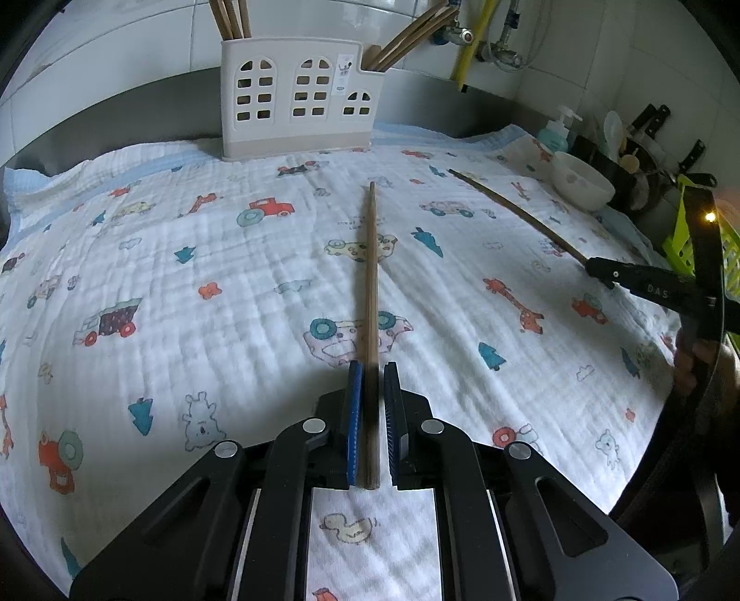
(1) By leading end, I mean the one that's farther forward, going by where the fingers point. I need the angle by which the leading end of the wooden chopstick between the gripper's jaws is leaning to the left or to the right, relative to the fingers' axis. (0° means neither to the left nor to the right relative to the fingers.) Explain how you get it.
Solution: Ends: upper column 371, row 181; lower column 371, row 489
Axis, lower to upper (right, down, forward): [0.01, -0.76, 0.65]
Fingers: [0.00, -0.27, 0.96]
Result: 0°
